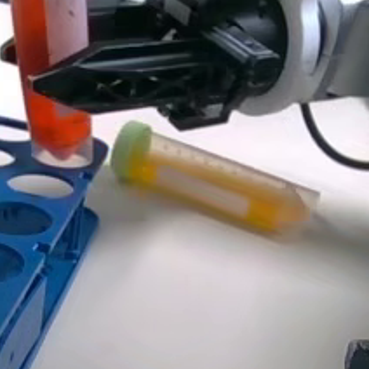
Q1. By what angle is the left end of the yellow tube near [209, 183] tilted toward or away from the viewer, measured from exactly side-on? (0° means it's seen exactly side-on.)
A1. away by 11°

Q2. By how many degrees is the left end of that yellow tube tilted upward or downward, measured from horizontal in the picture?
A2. up by 21°

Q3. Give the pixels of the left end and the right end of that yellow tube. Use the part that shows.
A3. [114, 146] and [307, 221]

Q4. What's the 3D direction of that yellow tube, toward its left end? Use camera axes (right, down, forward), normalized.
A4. (-0.91, -0.36, 0.22)

